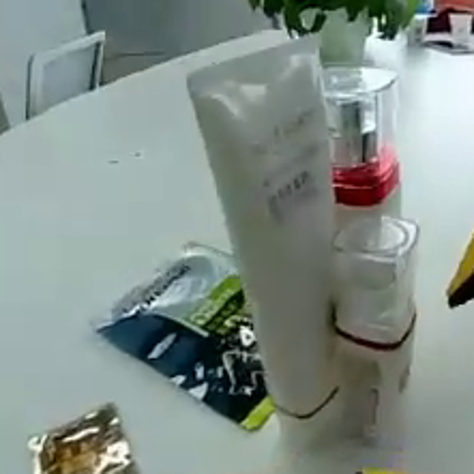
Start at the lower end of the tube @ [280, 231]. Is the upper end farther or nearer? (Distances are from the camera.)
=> nearer
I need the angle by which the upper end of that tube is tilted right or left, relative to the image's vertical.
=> left by 8 degrees
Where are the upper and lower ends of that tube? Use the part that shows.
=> [255, 43] and [306, 419]
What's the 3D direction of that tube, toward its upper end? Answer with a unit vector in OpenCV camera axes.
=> x=-0.17, y=-0.87, z=-0.47
